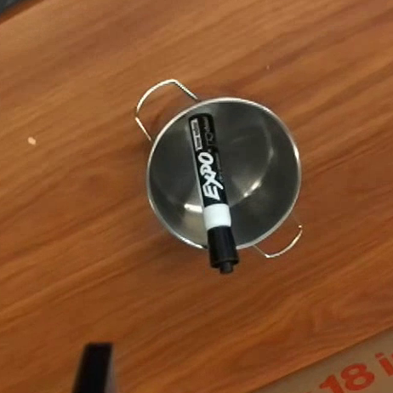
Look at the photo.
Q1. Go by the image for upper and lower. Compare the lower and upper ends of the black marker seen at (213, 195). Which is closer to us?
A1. the lower end

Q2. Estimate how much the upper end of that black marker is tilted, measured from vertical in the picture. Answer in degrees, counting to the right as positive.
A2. -10

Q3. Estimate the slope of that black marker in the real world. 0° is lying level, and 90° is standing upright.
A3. 36 degrees

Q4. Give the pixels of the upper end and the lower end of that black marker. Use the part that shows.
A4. (198, 114) and (227, 273)

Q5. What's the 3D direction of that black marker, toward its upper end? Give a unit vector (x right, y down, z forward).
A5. x=-0.16, y=-0.93, z=0.33

